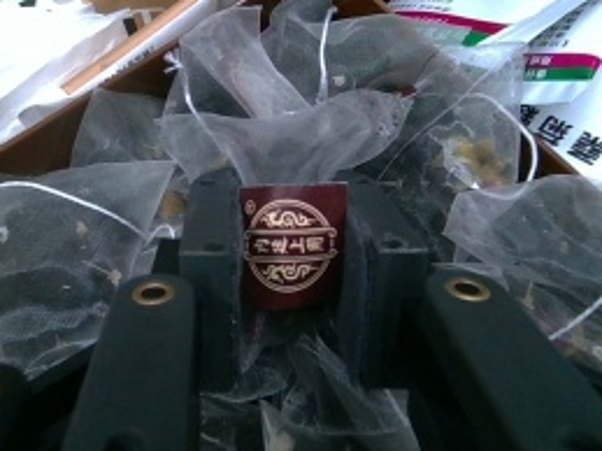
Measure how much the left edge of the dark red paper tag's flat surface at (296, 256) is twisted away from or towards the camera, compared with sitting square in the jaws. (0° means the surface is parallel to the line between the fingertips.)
away by 1°
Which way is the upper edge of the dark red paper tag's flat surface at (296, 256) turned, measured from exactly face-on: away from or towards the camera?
towards
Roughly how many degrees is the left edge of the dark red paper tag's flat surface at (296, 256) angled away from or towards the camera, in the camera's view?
towards by 6°
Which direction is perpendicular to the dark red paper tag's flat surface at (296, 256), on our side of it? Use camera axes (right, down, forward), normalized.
[0.12, 0.14, -0.98]
